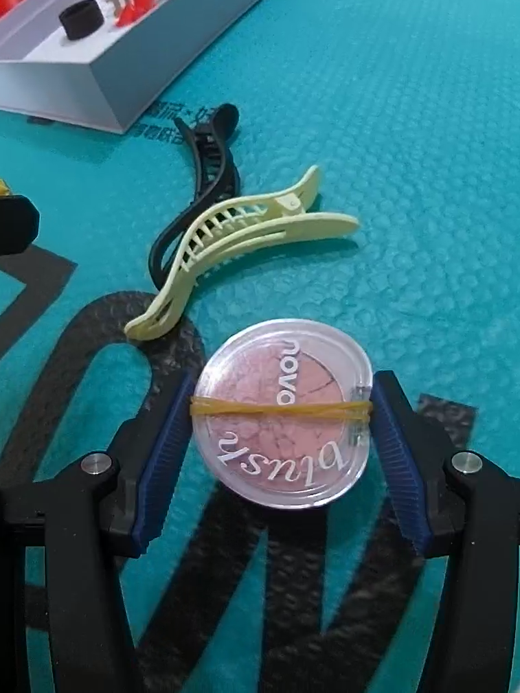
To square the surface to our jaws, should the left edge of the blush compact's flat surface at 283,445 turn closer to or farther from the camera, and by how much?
turn it closer to the camera by 2°
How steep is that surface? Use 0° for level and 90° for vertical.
5°
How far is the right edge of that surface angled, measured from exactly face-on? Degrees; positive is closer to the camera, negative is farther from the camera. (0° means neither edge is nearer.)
2
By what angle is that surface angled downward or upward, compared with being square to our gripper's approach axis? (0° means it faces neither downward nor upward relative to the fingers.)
up by 45°
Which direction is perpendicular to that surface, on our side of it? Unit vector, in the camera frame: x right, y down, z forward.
(-0.08, -0.33, -0.94)
